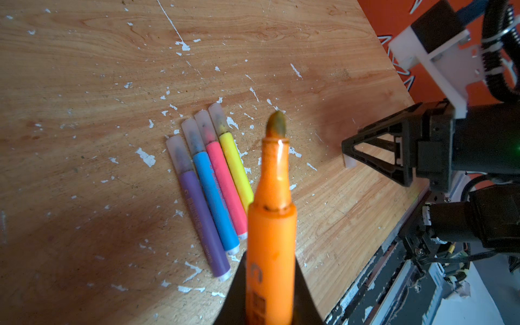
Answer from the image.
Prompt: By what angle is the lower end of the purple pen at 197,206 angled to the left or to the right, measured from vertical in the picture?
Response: 19° right

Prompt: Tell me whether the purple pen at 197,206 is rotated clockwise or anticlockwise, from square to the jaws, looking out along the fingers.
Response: anticlockwise

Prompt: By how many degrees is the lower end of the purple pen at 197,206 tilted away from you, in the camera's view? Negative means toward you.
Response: -3

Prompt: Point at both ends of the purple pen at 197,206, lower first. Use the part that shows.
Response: 224,281 and 173,136

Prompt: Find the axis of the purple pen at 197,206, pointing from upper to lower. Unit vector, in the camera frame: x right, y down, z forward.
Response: [0.40, 0.91, -0.12]

